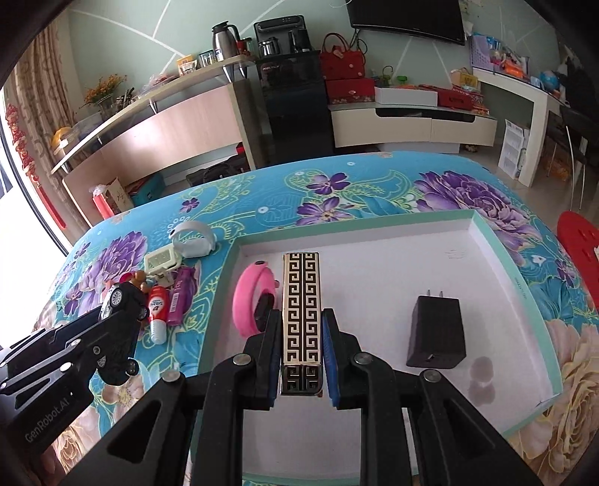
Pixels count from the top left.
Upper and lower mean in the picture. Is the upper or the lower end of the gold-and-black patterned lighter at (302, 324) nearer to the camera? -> lower
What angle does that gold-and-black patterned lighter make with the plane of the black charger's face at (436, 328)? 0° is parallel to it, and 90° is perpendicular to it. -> 13 degrees
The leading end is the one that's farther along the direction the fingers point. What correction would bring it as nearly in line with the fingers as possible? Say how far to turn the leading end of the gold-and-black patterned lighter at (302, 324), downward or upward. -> turn it 41 degrees down
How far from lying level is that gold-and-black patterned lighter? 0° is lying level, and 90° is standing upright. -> 8 degrees
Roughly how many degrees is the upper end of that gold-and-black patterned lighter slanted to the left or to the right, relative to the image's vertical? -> 1 degree left
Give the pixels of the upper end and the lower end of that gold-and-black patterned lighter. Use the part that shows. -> (300, 252) and (303, 395)
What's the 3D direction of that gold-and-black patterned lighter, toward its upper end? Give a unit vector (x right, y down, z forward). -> (-0.01, -0.79, 0.61)
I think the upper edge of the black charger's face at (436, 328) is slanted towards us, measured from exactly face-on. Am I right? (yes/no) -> no
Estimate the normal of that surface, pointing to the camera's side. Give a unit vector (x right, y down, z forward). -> (-0.16, -0.76, -0.63)
